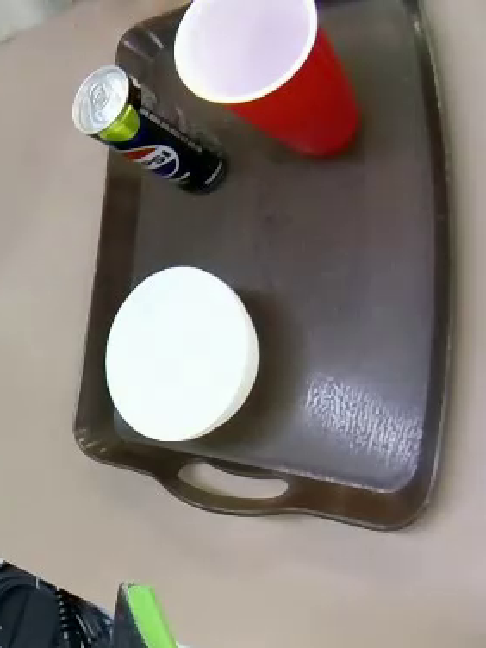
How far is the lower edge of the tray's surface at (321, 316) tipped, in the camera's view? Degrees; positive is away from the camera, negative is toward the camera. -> -14
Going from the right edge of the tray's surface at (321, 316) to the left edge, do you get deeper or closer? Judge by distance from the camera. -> deeper
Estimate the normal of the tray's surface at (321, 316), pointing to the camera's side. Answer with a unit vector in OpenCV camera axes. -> (-0.48, -0.20, -0.85)
